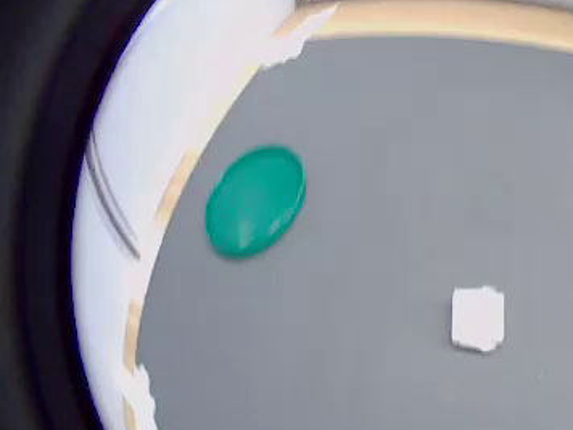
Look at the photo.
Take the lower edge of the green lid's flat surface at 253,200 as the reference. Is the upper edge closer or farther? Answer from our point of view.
farther

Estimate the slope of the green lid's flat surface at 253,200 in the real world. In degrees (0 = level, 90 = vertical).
0 degrees

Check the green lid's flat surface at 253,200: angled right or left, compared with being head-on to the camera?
left

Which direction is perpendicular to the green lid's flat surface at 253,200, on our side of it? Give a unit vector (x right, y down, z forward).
(-0.34, -0.56, -0.75)

